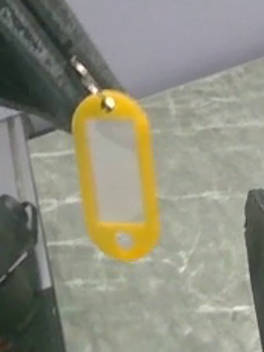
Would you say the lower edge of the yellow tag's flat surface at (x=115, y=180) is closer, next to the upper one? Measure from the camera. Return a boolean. False
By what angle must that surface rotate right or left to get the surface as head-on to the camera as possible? Turn it 14 degrees right.
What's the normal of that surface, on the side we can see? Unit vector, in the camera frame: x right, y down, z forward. x=-0.21, y=0.28, z=-0.94
